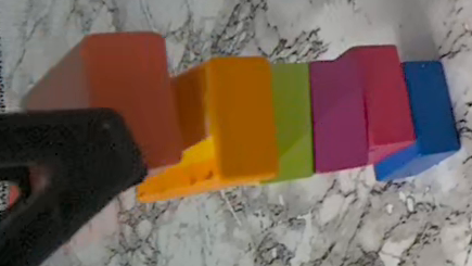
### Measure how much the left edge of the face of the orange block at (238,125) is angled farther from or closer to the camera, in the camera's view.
Closer by 24°.

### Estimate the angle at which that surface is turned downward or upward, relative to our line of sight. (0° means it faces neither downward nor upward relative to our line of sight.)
Up by 6°.

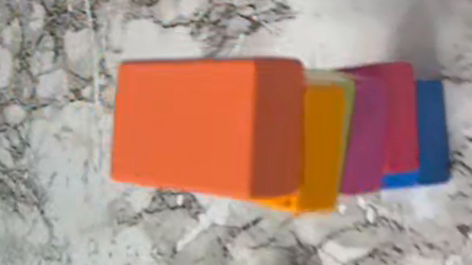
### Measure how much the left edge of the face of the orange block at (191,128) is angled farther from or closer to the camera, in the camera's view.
Farther by 57°.

